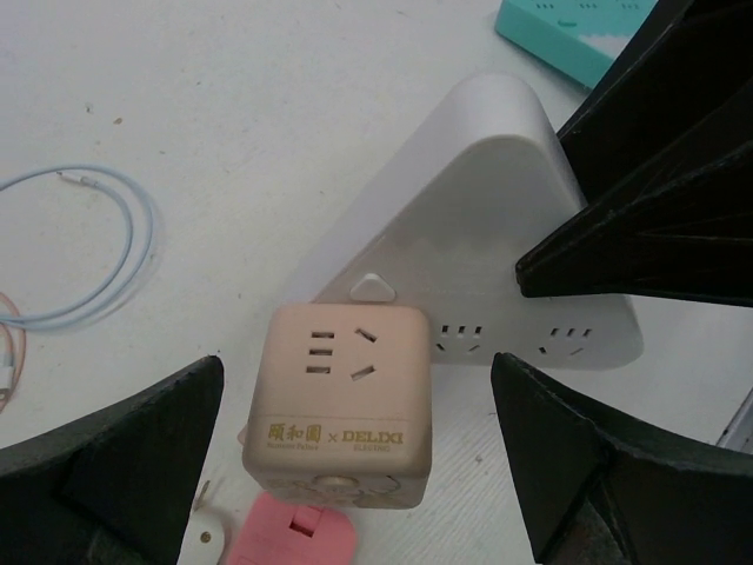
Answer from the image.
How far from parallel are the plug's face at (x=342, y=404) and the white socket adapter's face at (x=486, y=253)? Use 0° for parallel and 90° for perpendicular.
85 deg.
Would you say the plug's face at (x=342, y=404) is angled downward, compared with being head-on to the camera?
No.
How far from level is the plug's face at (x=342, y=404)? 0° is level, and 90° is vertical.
16 deg.
